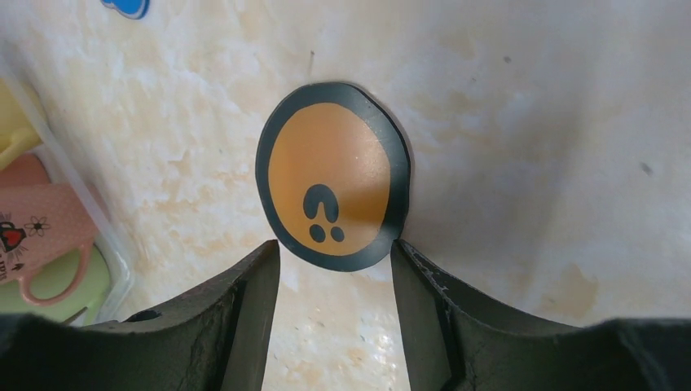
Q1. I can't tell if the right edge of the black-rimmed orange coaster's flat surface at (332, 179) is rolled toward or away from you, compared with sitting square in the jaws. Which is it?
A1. toward me

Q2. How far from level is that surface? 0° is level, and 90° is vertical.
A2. 2°

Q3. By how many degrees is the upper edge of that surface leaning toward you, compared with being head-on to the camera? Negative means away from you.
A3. 18

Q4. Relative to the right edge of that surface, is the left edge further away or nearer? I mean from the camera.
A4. further away

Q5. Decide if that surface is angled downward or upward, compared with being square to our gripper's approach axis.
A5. upward

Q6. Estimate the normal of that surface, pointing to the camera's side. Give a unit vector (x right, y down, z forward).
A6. x=-0.54, y=0.29, z=-0.79

